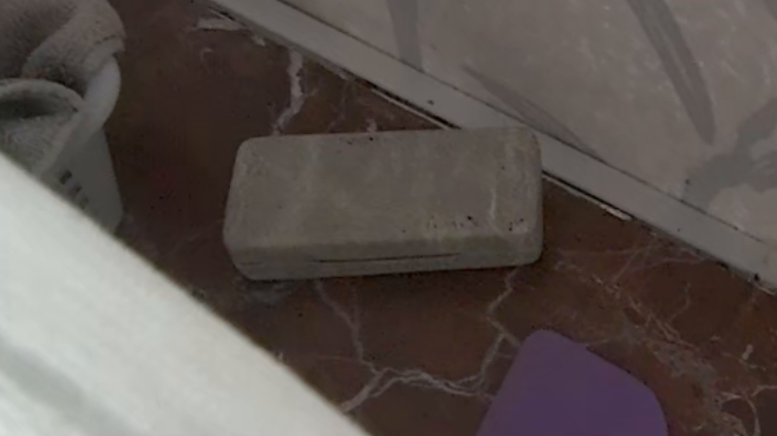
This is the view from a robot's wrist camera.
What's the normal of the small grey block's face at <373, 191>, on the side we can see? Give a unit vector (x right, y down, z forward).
(-0.23, -0.51, -0.83)
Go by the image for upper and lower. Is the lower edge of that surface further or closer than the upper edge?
closer
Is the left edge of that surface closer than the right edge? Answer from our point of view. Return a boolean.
false
